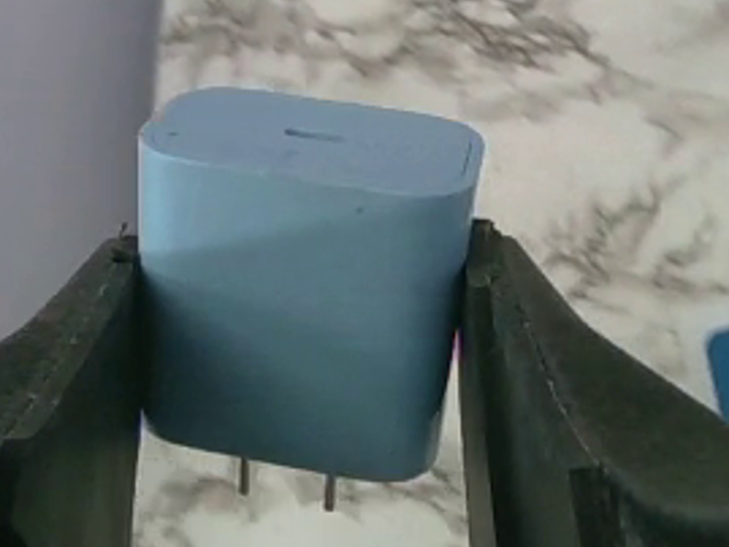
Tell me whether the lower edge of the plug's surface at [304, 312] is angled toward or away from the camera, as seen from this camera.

Away

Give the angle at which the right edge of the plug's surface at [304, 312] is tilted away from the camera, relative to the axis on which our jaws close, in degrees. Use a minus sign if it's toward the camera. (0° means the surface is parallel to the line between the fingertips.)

-5

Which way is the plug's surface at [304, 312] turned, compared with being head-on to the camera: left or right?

Left

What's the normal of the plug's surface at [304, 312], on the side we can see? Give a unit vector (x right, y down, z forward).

[-0.09, 0.46, -0.88]

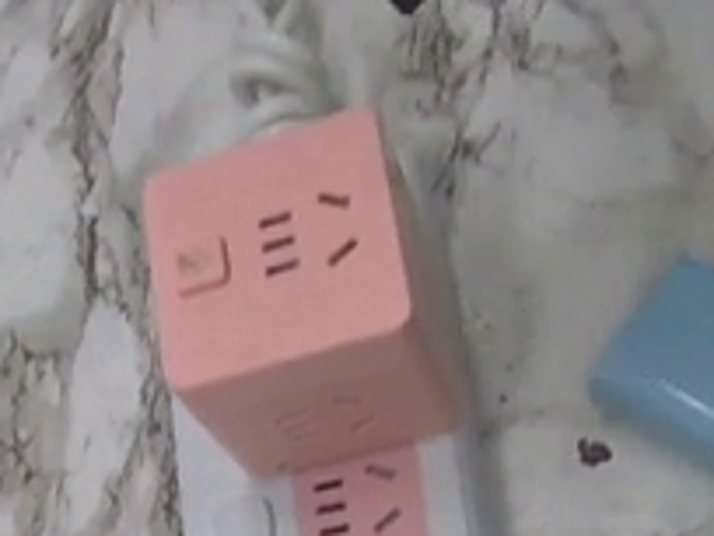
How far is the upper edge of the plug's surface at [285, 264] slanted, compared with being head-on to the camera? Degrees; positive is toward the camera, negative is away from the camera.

-30

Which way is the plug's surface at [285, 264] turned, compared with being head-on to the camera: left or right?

Left

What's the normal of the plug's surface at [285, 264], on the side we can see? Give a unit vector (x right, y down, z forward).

[-0.26, -0.47, -0.84]

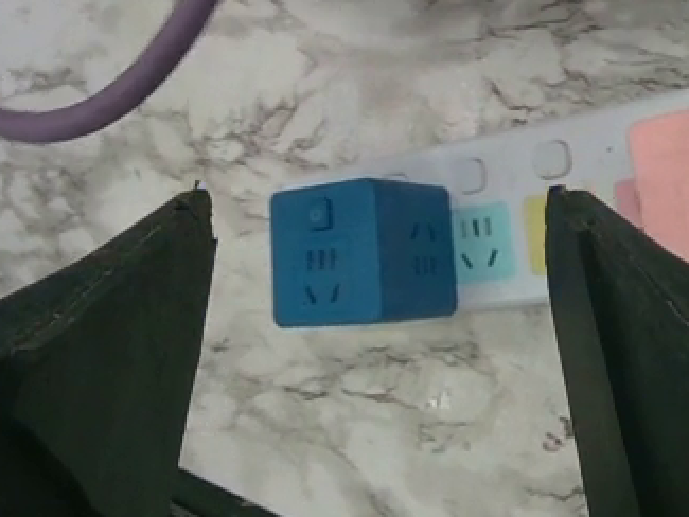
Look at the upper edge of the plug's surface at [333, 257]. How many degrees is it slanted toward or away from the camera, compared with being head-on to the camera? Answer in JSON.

{"direction": "away", "degrees": 1}

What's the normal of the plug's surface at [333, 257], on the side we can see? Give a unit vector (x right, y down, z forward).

[-0.62, -0.01, -0.78]

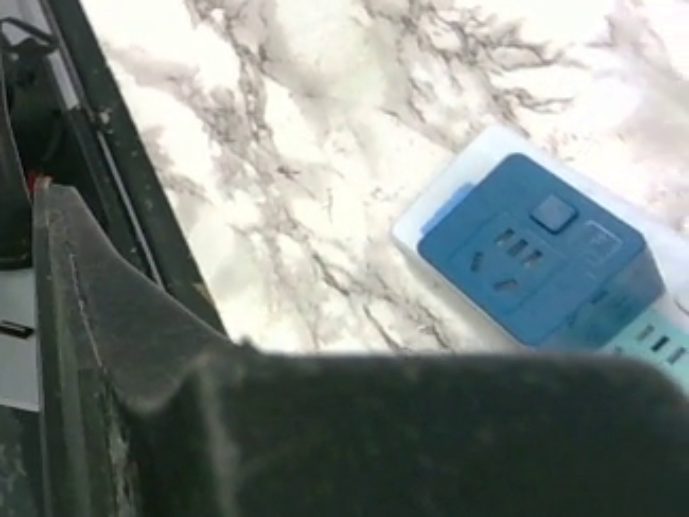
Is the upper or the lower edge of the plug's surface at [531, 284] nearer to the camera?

The lower edge

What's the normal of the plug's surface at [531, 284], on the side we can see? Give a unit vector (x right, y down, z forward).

[-0.34, -0.29, -0.89]

